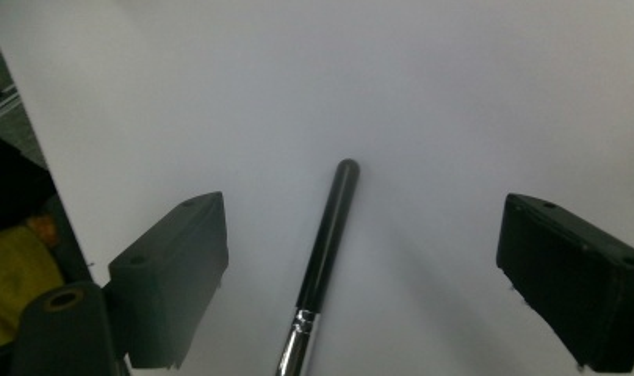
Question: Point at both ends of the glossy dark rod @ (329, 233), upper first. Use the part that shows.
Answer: (351, 160) and (306, 310)

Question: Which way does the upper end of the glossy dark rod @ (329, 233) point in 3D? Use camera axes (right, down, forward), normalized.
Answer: (0.30, -0.94, 0.19)

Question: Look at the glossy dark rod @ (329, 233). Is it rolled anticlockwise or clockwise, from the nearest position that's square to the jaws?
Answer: Clockwise.

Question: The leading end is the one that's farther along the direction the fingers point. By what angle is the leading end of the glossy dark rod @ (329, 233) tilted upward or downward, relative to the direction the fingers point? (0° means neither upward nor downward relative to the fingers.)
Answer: Up by 60 degrees.

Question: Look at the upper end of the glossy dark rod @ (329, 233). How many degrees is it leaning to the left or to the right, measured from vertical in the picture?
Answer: Right by 17 degrees.

